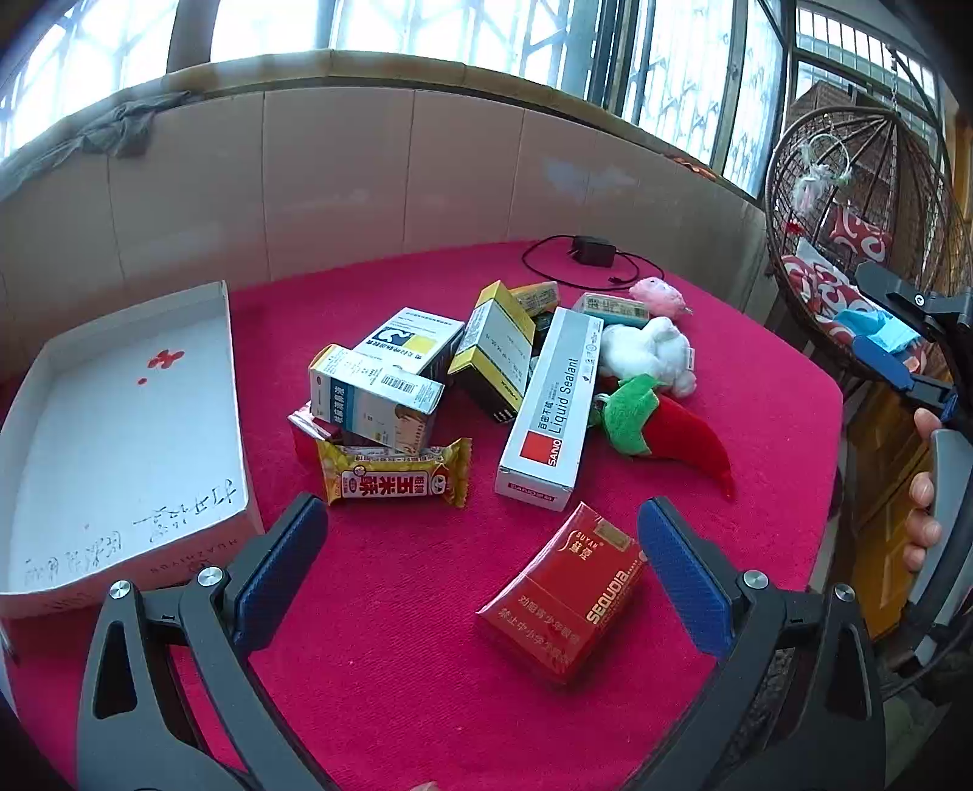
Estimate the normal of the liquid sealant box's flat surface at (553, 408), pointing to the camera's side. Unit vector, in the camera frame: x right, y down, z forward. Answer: x=0.08, y=-0.69, z=-0.72
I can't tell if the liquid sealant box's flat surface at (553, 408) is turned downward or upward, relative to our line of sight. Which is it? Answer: up
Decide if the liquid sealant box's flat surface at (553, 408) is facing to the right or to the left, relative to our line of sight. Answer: right
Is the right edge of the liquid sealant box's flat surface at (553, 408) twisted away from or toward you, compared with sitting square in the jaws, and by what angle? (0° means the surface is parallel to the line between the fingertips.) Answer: away by 3 deg
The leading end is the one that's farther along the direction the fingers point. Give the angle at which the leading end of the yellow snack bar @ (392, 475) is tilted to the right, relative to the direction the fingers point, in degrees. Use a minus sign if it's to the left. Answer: 74
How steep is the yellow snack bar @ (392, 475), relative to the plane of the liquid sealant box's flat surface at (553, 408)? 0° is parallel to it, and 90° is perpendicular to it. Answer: 11 deg
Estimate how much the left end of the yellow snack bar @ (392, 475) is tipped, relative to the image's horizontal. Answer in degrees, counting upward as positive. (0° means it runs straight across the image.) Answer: 1
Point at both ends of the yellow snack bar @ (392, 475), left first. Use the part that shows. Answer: (314, 473) and (471, 475)
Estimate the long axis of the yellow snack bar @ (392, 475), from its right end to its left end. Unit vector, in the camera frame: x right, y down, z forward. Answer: x=-0.95, y=-0.05, z=-0.31
